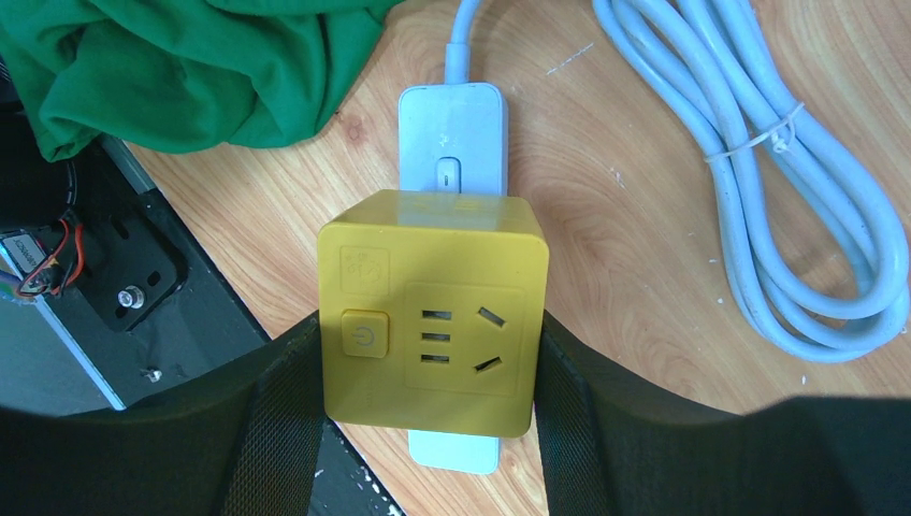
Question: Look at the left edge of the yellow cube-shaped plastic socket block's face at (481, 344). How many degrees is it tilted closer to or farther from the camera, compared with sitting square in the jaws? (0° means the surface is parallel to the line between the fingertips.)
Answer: farther by 5°

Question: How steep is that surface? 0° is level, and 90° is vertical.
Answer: 9°

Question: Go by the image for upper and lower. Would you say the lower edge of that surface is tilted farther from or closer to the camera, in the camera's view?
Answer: farther

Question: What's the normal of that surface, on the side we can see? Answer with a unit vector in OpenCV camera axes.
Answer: (-0.08, 0.24, -0.97)

